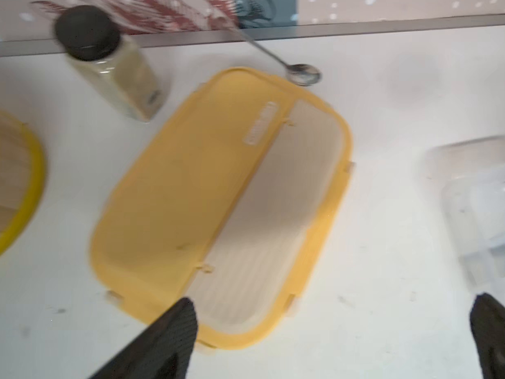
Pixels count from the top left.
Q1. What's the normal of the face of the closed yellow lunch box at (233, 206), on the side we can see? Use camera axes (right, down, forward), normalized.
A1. x=-0.09, y=-0.26, z=-0.96

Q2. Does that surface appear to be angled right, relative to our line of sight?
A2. no

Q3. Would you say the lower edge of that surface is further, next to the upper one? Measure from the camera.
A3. no

